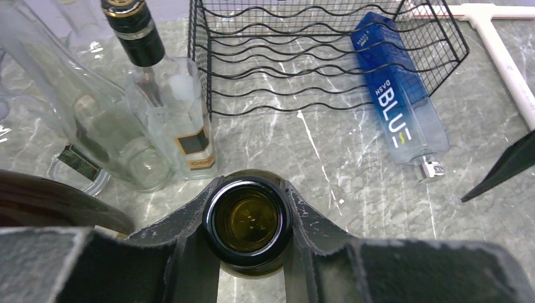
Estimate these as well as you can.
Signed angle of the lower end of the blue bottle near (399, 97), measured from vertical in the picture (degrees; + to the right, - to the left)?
23
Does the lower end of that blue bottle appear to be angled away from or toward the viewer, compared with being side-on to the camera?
Toward
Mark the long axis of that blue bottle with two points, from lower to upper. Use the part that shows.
(433, 180) and (364, 15)
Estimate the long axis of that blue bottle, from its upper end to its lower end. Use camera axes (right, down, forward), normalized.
[0.14, 0.89, -0.43]
